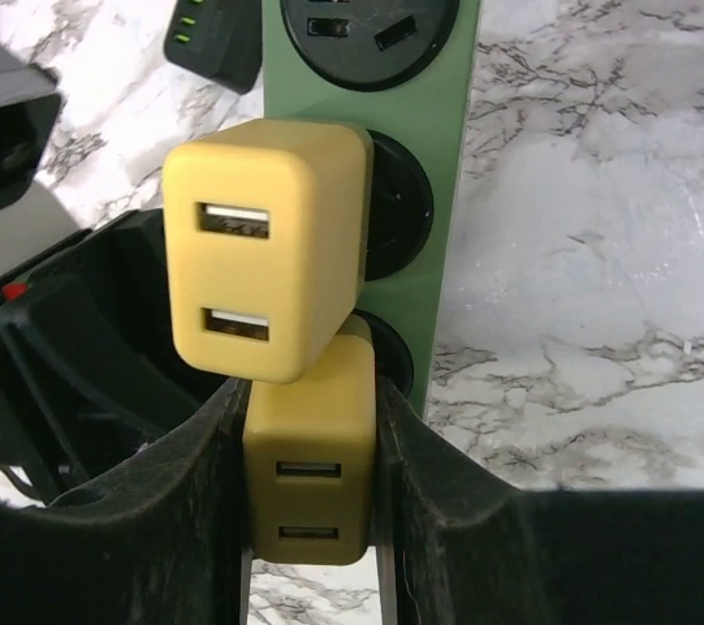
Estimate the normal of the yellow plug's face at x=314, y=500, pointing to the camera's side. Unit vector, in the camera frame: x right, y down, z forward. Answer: [-0.03, 0.42, -0.91]
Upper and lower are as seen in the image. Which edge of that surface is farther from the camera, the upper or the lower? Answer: Lower
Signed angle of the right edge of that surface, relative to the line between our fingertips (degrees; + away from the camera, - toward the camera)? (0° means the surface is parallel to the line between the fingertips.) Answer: -3
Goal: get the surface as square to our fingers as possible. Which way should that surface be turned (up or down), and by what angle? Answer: Turn it 25° down
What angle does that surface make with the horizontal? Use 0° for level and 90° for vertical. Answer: 34°
